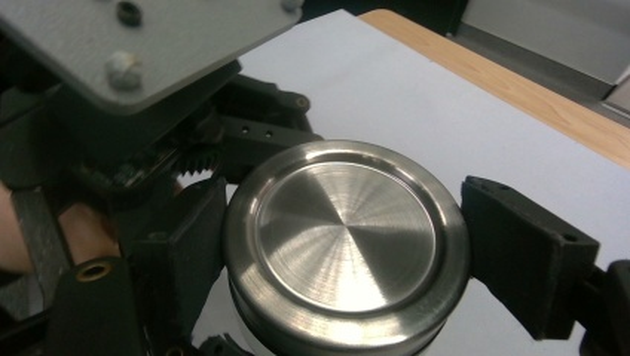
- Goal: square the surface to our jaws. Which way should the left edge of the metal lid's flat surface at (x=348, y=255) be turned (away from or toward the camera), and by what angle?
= Turn it 3° away from the camera
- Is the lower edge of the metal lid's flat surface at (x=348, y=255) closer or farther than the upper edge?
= Closer
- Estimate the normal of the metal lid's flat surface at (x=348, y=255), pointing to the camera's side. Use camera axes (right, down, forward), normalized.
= x=0.06, y=-0.60, z=-0.80
